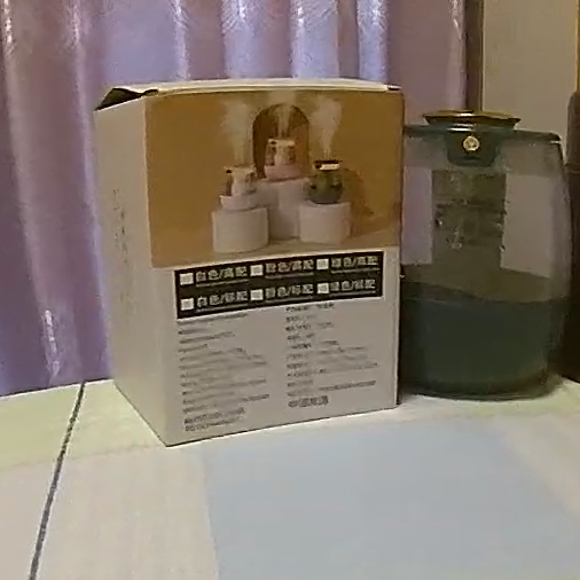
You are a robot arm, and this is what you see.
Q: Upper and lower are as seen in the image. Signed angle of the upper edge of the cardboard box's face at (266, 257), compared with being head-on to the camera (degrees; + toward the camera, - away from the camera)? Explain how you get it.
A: Normal (right, down, forward): (0.36, 0.15, -0.92)
Result: 7
